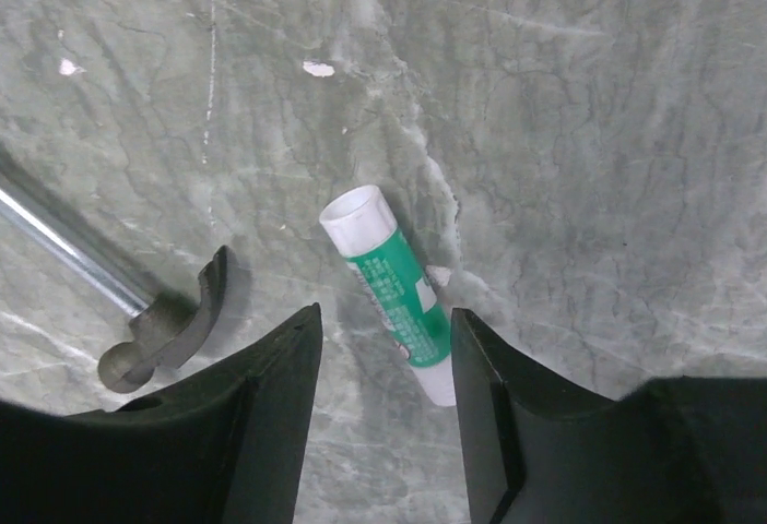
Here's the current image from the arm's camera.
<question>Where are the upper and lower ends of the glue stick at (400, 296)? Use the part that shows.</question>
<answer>(348, 191) and (454, 404)</answer>
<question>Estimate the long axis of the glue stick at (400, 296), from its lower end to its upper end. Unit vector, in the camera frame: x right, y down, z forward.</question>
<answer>[-0.40, -0.81, -0.43]</answer>
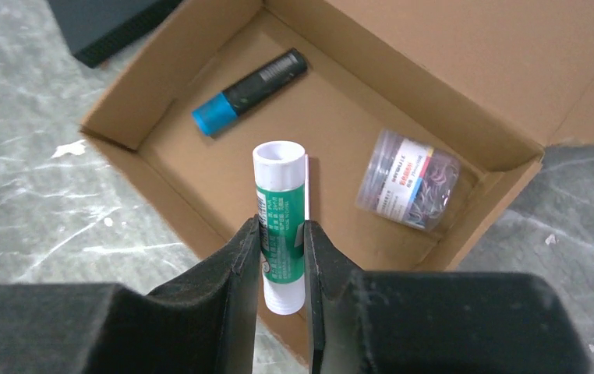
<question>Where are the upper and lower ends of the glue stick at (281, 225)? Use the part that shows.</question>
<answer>(278, 141) and (285, 314)</answer>
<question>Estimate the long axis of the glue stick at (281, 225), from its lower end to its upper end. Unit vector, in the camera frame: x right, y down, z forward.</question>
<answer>[-0.01, -0.88, -0.48]</answer>
